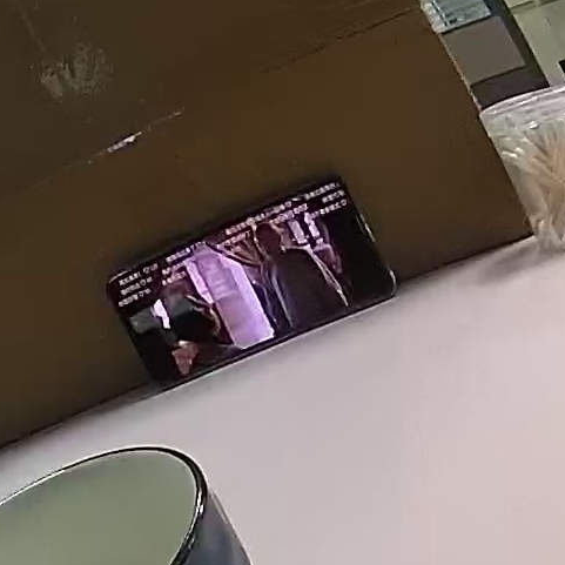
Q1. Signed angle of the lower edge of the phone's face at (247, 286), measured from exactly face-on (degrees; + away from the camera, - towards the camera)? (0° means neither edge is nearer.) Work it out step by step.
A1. Normal (right, down, forward): x=-0.12, y=0.00, z=-0.99
Result: 0

